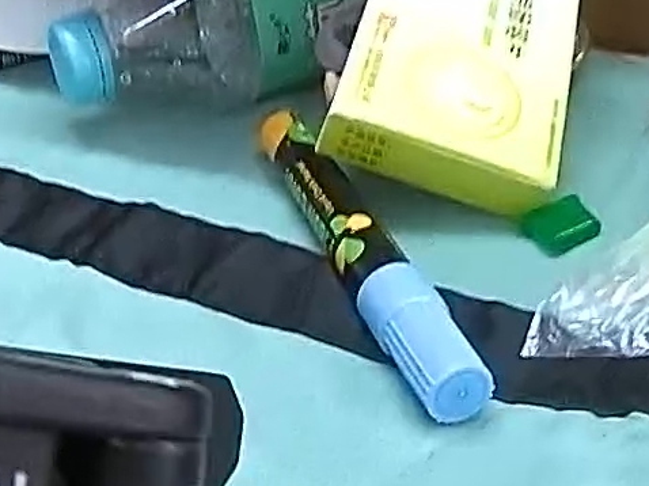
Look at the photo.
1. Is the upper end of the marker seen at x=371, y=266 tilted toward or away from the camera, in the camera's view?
Away
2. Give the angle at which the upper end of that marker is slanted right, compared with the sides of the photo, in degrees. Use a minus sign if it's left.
-35
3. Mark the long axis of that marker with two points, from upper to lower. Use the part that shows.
x=268, y=116 and x=475, y=416
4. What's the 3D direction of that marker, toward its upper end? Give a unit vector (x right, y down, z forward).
x=-0.34, y=-0.52, z=0.78
